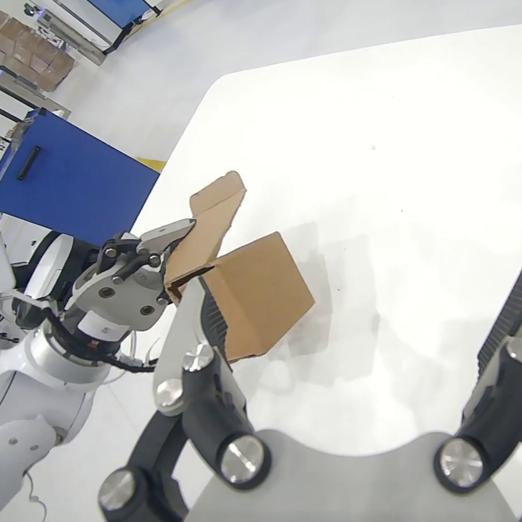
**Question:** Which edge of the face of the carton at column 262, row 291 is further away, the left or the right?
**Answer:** Right

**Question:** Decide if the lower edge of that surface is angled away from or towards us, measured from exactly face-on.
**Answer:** Towards

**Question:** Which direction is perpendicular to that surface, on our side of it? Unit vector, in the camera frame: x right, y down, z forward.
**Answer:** (0.62, -0.22, -0.75)

